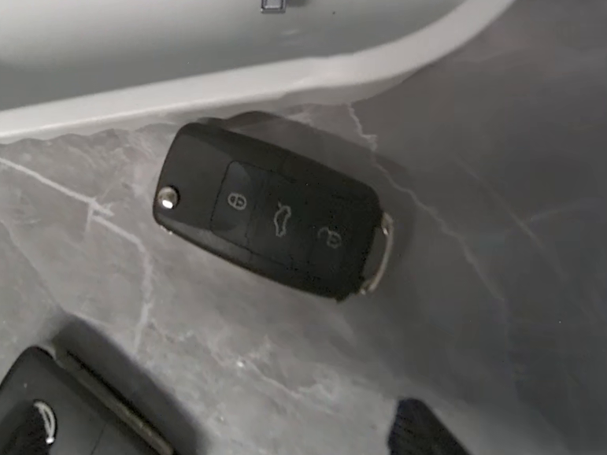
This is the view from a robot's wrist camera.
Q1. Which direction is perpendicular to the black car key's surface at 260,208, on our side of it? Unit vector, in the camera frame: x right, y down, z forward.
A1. (-0.10, 0.00, -1.00)

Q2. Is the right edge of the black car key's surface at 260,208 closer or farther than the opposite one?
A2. closer

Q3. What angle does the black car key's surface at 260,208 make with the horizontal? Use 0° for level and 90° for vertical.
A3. 1°

